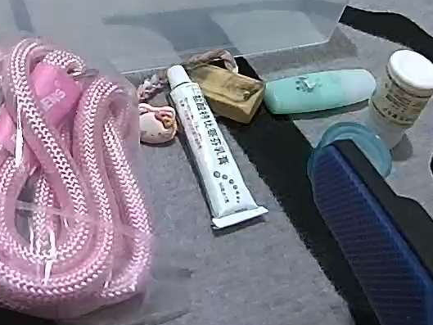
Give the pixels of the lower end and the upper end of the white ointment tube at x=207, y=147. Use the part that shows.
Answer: x=240, y=228 and x=172, y=65
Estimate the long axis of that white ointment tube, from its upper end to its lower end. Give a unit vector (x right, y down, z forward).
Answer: (0.37, 0.87, -0.32)
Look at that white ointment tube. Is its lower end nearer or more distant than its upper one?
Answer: nearer
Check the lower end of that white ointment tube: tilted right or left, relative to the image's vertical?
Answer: right
